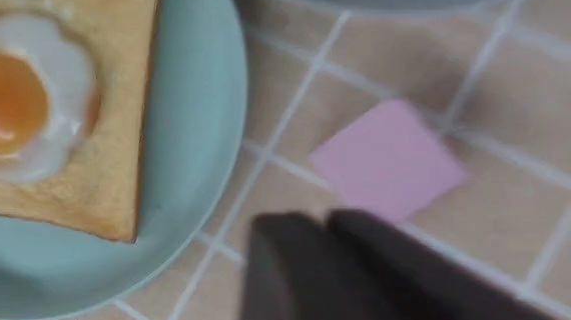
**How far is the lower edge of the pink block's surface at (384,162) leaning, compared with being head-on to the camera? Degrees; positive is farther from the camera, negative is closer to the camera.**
0

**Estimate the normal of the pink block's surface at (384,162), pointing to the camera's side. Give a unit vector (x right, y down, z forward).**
(-0.02, 0.00, -1.00)

